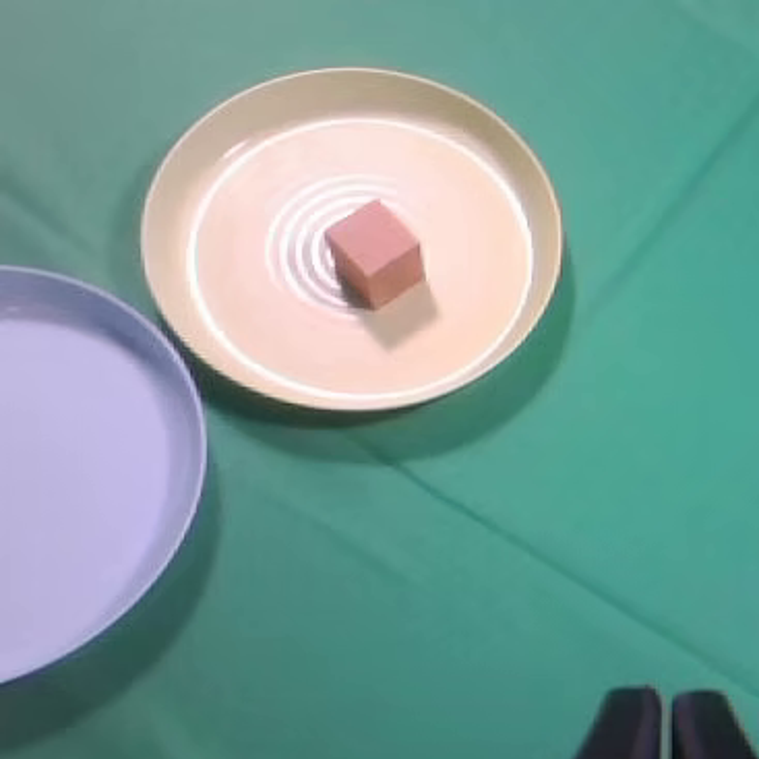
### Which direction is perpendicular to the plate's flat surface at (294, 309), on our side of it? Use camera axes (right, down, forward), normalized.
[-0.13, -0.45, -0.88]

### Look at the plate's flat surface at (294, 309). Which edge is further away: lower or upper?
Upper

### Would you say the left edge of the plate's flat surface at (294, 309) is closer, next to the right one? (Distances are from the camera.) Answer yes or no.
No

